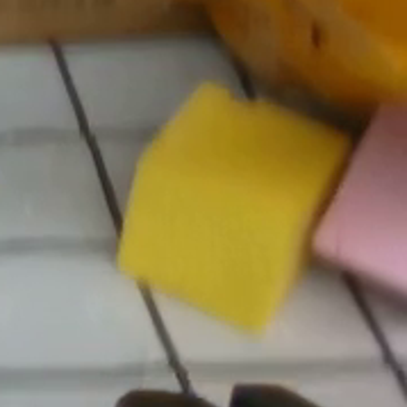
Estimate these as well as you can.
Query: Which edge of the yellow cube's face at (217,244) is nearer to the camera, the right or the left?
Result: The right edge.
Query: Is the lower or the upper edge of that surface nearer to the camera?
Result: The upper edge.
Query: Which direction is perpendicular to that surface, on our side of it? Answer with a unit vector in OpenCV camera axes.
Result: [-0.43, 0.52, -0.74]
